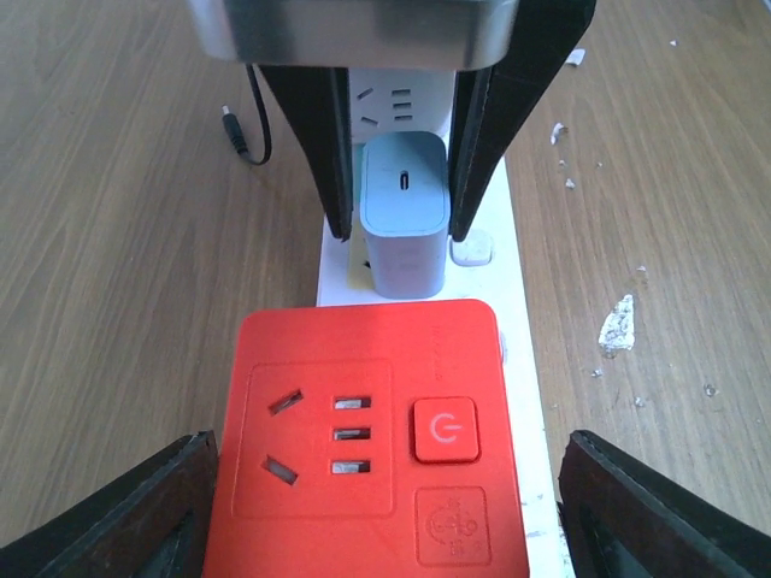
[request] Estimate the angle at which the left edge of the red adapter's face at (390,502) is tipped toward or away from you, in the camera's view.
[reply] 5° away from me
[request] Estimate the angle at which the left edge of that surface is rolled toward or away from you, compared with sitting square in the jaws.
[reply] 5° away from me
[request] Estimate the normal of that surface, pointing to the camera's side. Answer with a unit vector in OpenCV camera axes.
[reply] [-0.09, -0.49, -0.87]
